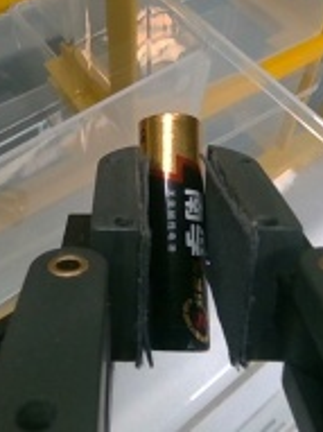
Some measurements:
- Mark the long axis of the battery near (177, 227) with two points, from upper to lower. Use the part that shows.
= (174, 113) and (181, 349)
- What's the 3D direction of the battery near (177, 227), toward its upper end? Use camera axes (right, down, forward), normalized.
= (-0.01, -0.96, 0.26)
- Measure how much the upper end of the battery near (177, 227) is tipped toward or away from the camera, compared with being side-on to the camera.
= 15° away
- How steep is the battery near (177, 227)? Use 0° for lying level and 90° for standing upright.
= 15°
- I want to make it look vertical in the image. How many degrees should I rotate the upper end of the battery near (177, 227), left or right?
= turn it 2° right
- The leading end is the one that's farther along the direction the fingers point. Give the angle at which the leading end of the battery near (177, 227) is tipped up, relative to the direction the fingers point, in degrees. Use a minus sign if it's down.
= 50
